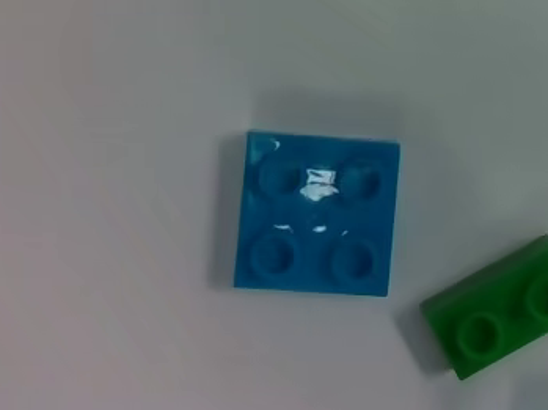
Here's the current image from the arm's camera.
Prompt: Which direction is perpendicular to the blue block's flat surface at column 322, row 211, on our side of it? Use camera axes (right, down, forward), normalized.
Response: (-0.05, 0.13, -0.99)

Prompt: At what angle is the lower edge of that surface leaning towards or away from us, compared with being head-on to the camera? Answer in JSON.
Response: {"direction": "away", "degrees": 8}

